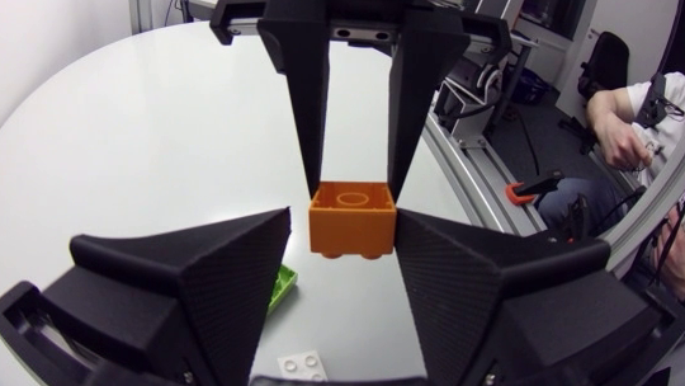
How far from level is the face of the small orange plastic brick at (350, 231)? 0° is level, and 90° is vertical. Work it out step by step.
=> Normal (right, down, forward): (-0.02, 0.36, -0.93)
Up: (0.15, -0.64, -0.75)
Result: 62 degrees.
